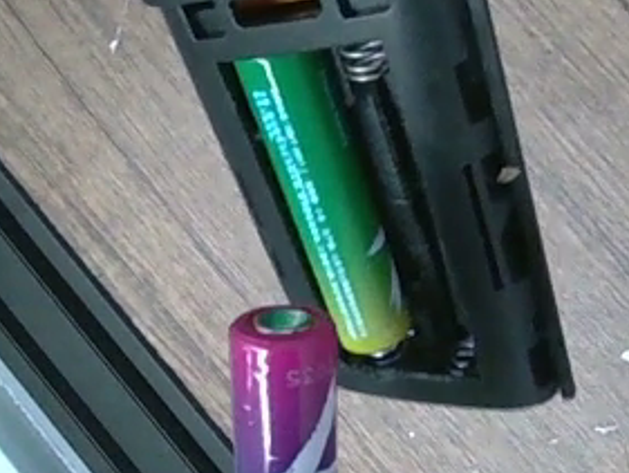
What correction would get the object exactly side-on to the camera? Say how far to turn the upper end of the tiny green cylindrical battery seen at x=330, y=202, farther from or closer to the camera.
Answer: Turn it 24 degrees farther from the camera.
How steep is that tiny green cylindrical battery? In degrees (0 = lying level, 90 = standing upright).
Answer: 18 degrees.
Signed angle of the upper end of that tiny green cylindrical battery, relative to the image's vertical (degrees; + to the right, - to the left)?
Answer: -19
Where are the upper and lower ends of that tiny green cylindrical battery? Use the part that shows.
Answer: x=276, y=47 and x=383, y=353
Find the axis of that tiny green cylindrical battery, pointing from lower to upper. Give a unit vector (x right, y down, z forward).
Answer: [-0.31, -0.85, -0.43]
